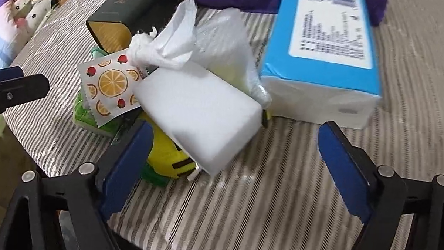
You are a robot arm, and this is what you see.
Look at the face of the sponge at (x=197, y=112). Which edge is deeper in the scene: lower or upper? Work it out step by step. Normal (right, down, forward): (-0.18, -0.37, -0.91)
Result: Upper.
